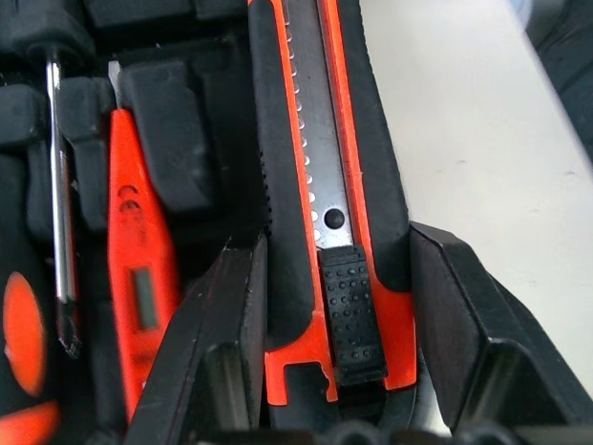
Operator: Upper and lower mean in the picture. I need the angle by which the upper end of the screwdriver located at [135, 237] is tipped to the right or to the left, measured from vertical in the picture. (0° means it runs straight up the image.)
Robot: 5 degrees left
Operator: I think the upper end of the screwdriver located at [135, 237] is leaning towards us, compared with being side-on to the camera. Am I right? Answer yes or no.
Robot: no
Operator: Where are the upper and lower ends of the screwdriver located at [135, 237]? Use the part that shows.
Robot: [121, 62] and [151, 414]
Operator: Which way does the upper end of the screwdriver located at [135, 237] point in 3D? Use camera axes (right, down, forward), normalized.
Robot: [-0.20, -0.95, 0.26]
